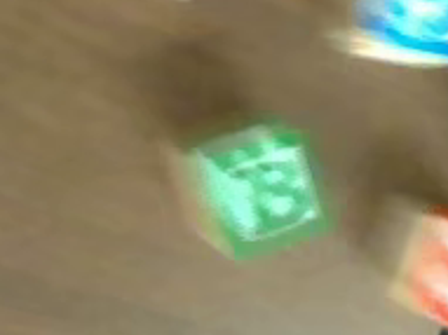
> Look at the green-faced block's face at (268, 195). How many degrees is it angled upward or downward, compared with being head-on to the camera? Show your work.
Normal (right, down, forward): x=0.18, y=0.07, z=-0.98
Result: 6 deg downward
